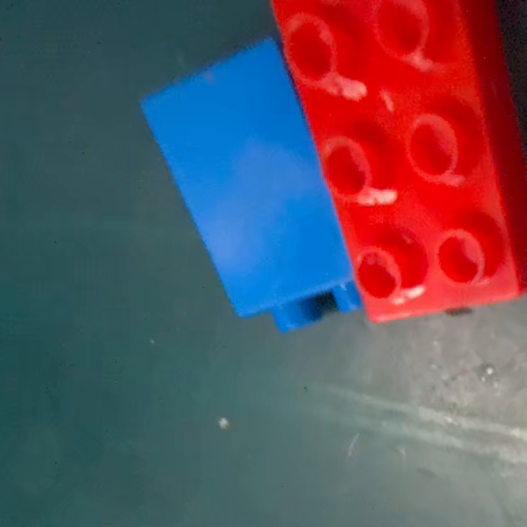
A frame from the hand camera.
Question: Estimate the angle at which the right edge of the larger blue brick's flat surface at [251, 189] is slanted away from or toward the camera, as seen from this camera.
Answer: Toward the camera by 39 degrees

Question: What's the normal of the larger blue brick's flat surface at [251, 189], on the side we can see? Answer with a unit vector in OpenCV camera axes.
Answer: [-0.62, 0.12, -0.77]

